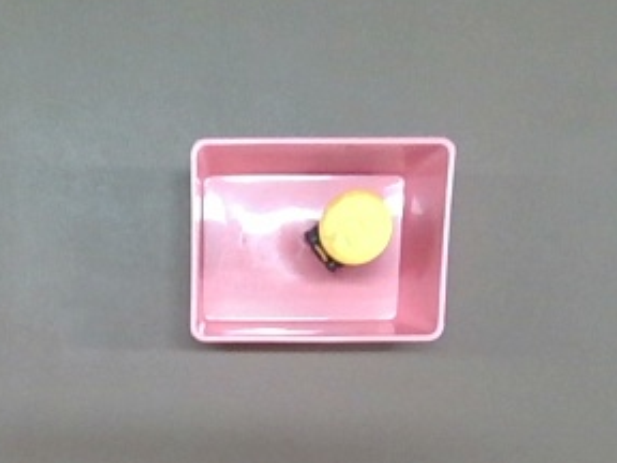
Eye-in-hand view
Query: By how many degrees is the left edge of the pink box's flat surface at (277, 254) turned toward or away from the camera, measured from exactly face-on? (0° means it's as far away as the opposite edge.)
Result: toward the camera by 7 deg
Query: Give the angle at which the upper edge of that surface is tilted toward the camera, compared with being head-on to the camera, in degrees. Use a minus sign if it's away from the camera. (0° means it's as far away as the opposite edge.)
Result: -2
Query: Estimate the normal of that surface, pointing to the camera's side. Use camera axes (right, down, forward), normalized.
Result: [0.16, -0.06, -0.99]
